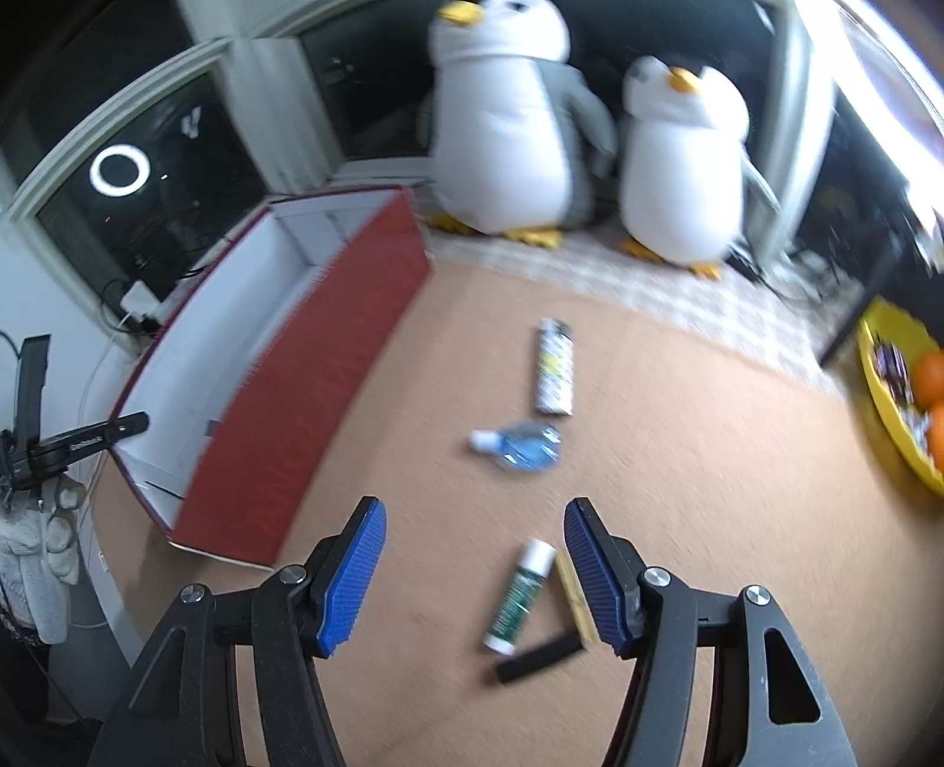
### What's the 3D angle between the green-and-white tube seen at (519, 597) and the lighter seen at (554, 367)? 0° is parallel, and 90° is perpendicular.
19 deg

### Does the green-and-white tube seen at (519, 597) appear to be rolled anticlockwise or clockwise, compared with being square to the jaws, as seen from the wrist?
Clockwise

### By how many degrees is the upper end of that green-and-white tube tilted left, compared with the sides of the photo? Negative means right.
-26

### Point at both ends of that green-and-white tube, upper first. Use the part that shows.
(545, 542) and (491, 651)

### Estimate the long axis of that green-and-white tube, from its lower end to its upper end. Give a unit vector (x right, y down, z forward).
[0.44, -0.78, 0.45]

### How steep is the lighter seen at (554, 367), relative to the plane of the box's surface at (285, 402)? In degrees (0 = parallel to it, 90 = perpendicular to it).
14 deg

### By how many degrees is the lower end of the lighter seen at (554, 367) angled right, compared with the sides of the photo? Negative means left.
0

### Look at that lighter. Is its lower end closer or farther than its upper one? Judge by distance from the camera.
Closer

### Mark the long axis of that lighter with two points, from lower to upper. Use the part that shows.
(553, 416) and (554, 318)

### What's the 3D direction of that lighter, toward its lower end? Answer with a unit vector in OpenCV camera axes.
[-0.13, 0.84, -0.53]

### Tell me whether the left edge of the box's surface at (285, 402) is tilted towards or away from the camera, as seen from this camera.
Towards the camera

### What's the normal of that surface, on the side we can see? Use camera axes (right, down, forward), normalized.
[0.92, 0.23, -0.32]

